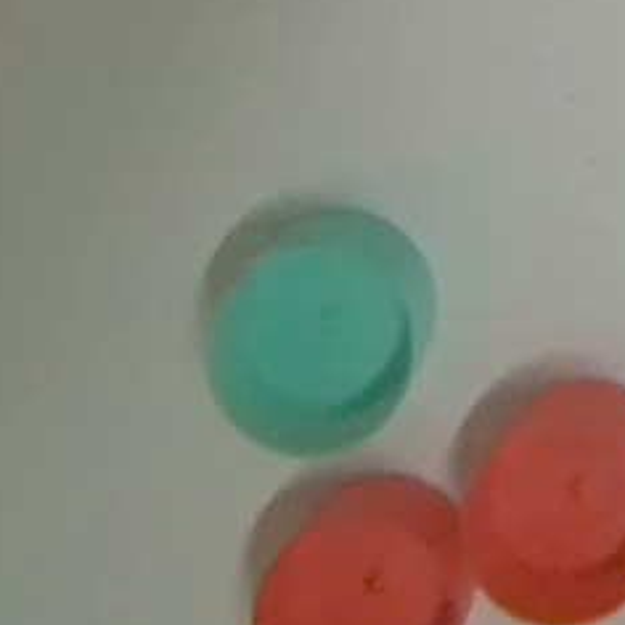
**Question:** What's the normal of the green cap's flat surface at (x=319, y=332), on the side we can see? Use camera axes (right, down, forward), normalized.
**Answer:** x=-0.39, y=0.49, z=-0.78

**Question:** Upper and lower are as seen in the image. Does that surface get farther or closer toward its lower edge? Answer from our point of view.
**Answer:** Farther.

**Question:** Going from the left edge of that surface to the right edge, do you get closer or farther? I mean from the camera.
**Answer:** Closer.

